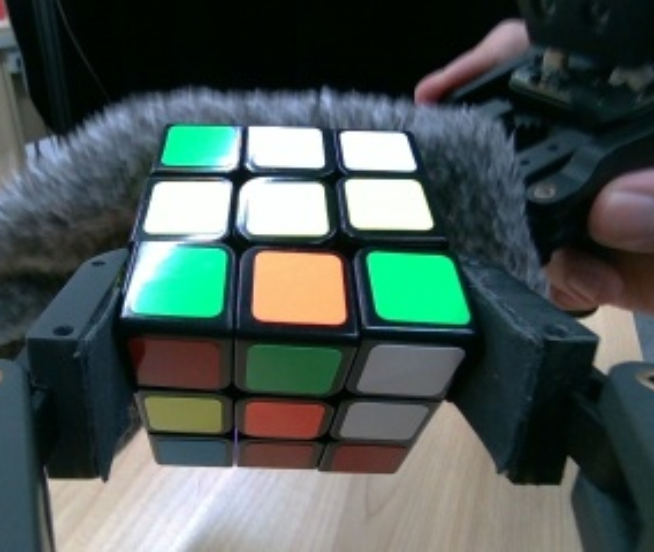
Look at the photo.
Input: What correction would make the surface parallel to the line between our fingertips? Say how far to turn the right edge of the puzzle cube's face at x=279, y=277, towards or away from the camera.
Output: turn it away from the camera by 1°
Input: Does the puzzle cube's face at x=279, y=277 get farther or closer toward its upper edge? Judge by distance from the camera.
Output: farther
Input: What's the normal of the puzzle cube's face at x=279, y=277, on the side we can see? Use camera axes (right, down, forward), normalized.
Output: [0.14, -0.58, -0.80]
